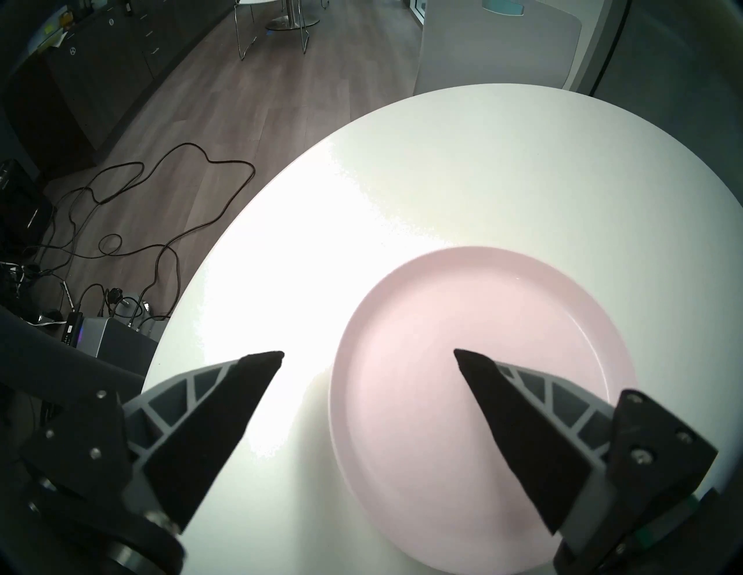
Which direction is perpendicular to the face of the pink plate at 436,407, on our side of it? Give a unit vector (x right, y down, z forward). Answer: [0.02, -0.47, -0.88]
